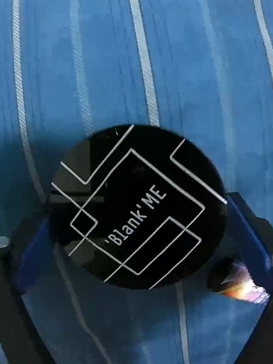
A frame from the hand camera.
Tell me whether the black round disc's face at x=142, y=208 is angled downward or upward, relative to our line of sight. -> Downward
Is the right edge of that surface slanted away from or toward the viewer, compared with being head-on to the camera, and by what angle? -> 1° toward the viewer
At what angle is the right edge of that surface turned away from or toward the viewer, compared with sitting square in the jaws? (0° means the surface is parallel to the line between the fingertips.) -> 2° toward the viewer
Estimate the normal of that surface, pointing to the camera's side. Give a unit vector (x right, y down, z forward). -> x=-0.05, y=0.25, z=-0.97
